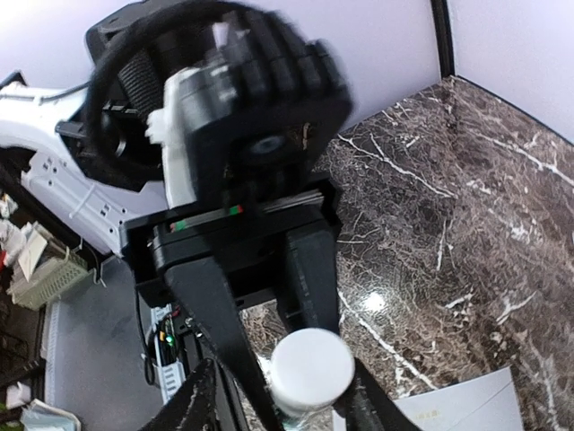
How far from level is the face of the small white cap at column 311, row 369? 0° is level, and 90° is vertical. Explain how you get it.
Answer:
Normal (right, down, forward): x=-0.01, y=-0.70, z=-0.71
Up: x=-0.35, y=-0.60, z=-0.72
Result: 20 degrees
